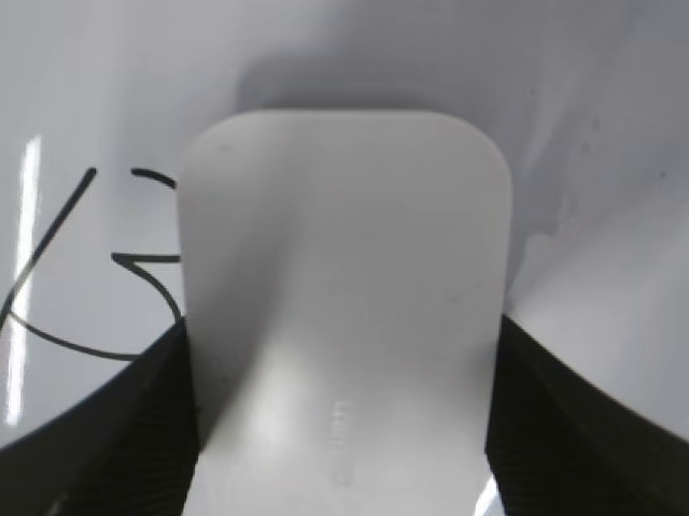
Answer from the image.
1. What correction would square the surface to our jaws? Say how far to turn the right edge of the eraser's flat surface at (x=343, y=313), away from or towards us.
Turn it away from us by 1 degree
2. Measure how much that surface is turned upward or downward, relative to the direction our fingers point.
Upward by 10 degrees
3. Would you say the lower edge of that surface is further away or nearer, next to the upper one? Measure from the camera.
Further away
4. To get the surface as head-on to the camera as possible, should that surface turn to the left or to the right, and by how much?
Turn it to the left by 1 degree
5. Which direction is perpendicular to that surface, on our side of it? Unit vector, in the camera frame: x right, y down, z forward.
(0.01, 0.29, -0.96)
